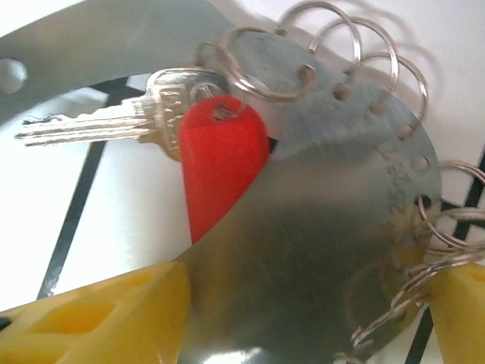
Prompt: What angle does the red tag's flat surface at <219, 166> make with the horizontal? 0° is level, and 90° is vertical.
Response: 6 degrees

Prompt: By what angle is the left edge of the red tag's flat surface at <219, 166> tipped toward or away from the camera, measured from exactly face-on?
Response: 8 degrees away

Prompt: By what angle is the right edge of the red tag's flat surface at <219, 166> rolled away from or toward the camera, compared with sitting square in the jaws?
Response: 5 degrees away

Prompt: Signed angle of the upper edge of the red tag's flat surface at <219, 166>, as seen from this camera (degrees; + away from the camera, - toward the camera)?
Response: -10

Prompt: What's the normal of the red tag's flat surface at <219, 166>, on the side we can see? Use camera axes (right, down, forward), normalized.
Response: x=-0.08, y=0.20, z=-0.98

